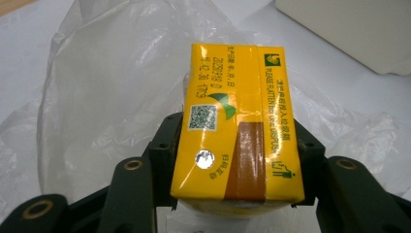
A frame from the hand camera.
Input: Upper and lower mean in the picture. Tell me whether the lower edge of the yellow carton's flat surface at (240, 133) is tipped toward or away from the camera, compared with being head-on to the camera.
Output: Toward.
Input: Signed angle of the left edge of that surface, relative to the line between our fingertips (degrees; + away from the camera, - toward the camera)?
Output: 1
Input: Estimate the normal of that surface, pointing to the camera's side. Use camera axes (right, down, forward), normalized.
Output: [-0.02, -0.46, -0.89]
